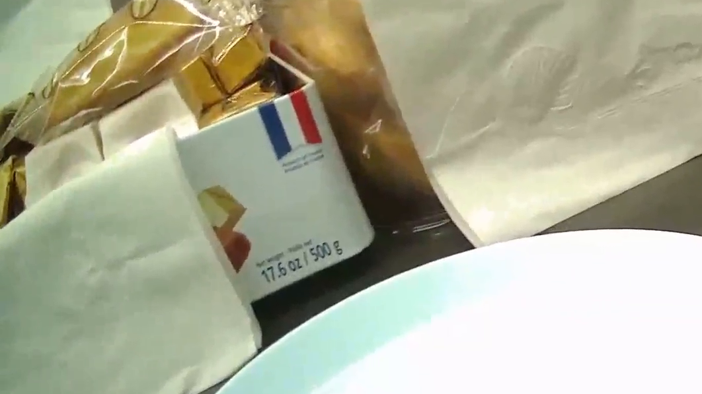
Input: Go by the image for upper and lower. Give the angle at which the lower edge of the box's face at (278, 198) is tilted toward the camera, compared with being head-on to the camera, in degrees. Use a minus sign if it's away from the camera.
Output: -14
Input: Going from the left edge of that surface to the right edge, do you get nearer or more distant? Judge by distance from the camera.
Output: more distant
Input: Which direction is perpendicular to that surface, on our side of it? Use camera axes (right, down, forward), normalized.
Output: (0.23, 0.24, -0.94)
